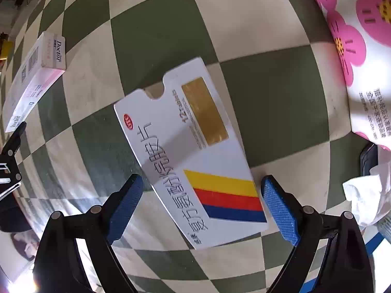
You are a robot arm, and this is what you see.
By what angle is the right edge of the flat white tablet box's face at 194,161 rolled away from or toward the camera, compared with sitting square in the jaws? 3° toward the camera.
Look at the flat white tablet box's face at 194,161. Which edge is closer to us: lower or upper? The upper edge.
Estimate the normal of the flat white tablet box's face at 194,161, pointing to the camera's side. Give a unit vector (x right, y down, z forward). x=-0.09, y=0.23, z=-0.97
